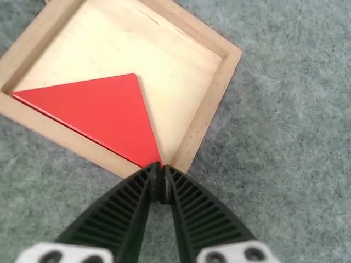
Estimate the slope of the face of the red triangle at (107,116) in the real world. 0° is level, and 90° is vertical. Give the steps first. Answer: Normal (right, down, forward): x=0.33, y=-0.17, z=-0.93
Up: x=0.30, y=-0.18, z=-0.94
Result: 2°
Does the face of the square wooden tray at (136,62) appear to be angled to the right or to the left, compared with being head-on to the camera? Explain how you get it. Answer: Normal (right, down, forward): x=0.30, y=-0.18, z=-0.94
Result: right
